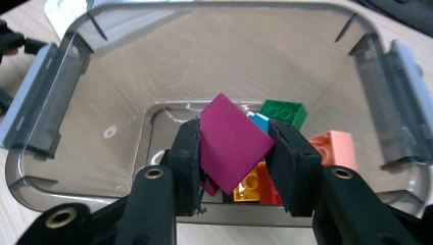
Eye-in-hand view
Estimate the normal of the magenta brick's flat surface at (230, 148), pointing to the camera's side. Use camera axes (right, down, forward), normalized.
(-0.09, -0.26, -0.96)
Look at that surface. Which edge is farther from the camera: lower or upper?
Upper
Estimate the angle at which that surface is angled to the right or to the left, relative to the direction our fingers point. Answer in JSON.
{"direction": "left", "degrees": 7}
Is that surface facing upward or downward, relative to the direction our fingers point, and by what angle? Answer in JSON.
{"direction": "up", "degrees": 33}
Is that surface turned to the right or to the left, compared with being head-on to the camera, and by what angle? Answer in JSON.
{"direction": "left", "degrees": 2}
